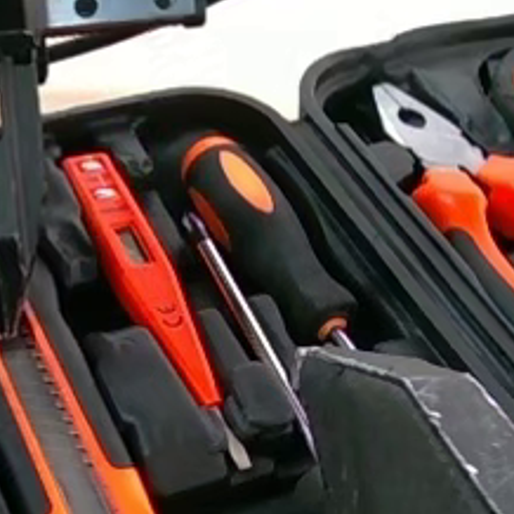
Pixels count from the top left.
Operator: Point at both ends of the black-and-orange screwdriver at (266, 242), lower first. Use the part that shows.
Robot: (346, 349) and (188, 136)
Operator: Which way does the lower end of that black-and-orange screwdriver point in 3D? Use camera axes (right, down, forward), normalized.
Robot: [0.47, 0.66, -0.59]
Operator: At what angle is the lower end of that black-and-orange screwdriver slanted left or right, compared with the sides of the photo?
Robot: 36 degrees right
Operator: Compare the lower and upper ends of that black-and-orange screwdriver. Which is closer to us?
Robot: lower
